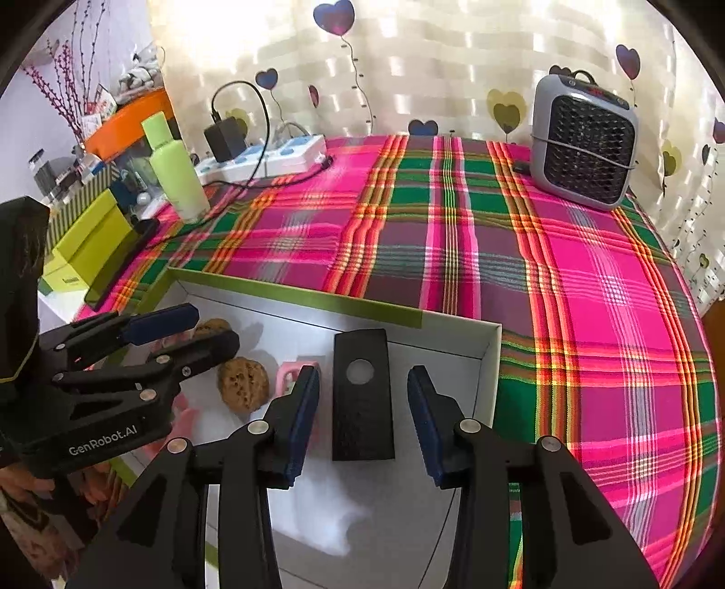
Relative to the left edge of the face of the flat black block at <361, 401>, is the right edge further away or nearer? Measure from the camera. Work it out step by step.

Normal (right, down, forward): (-0.20, -0.60, -0.77)
Result: nearer

